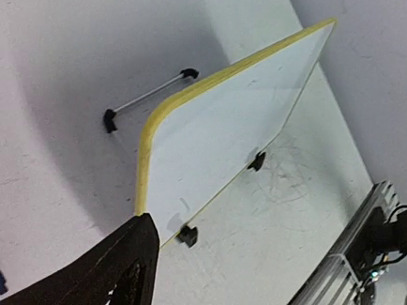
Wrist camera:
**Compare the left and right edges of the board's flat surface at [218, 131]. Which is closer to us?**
left

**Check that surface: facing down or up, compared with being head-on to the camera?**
down

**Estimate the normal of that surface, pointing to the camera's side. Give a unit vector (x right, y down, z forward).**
[0.75, 0.59, -0.30]

